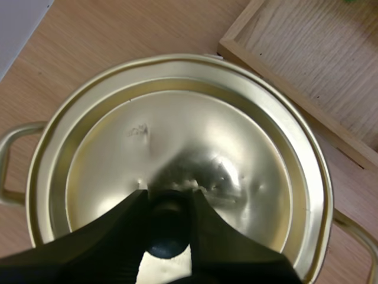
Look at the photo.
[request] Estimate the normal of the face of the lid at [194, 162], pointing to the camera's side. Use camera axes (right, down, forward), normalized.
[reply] x=-0.07, y=0.07, z=-0.99
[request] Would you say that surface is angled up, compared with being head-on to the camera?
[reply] no
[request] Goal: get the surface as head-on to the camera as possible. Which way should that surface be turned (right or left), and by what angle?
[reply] turn it 3 degrees right
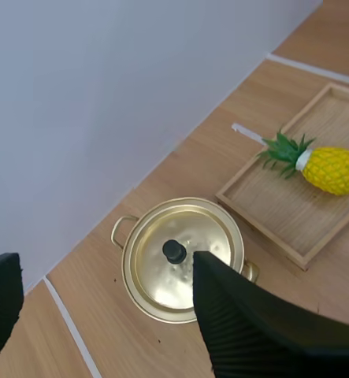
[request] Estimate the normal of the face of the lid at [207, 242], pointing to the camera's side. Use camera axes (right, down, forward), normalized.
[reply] x=-0.37, y=-0.47, z=-0.80
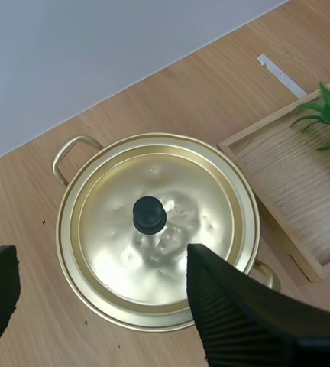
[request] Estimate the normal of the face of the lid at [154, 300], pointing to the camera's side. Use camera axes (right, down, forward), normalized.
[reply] x=-0.11, y=-0.39, z=-0.91
